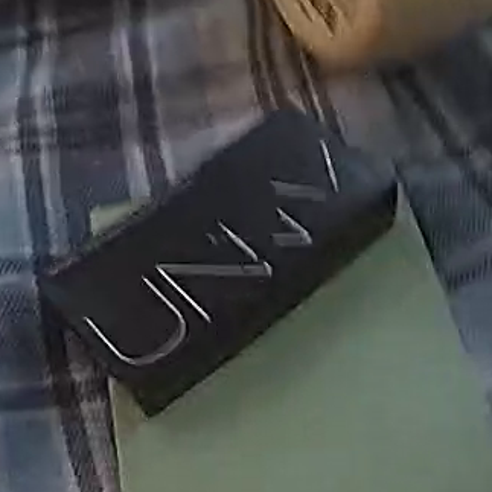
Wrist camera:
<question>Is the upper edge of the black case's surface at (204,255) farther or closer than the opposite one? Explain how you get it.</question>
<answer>Normal (right, down, forward): (-0.04, -0.45, -0.89)
Result: Farther</answer>
